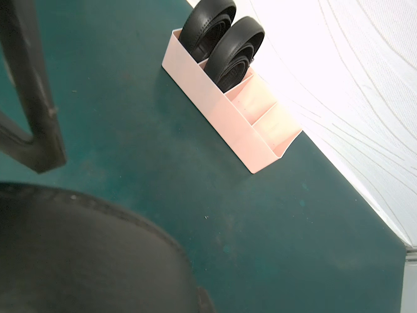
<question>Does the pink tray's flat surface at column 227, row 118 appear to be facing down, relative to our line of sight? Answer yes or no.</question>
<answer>Yes</answer>
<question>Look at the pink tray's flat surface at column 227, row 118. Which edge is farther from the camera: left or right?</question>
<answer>Left</answer>
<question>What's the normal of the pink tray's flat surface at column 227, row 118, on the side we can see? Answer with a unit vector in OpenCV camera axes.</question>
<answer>x=-0.53, y=0.43, z=-0.73</answer>
